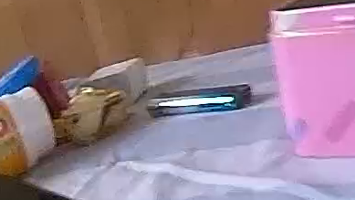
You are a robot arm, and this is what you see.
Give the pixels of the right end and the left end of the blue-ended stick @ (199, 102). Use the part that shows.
(252, 97) and (146, 107)
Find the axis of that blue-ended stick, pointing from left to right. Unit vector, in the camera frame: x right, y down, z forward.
x=0.74, y=-0.06, z=-0.67
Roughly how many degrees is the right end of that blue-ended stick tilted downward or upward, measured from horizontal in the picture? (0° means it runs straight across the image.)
up by 6°
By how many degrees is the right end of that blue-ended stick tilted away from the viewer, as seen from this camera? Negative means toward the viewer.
-41
